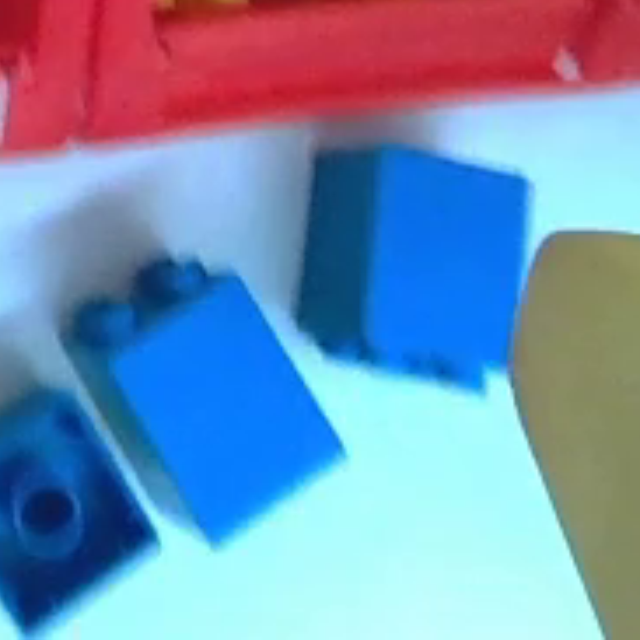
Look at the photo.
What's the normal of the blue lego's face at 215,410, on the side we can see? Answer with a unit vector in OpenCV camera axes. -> [0.40, 0.04, -0.92]
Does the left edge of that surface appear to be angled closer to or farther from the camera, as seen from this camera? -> closer to the camera
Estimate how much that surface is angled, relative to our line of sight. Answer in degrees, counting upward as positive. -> -7
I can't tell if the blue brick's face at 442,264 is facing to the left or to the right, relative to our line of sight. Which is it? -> to the right
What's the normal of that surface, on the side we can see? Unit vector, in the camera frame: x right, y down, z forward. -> [0.41, 0.06, -0.91]
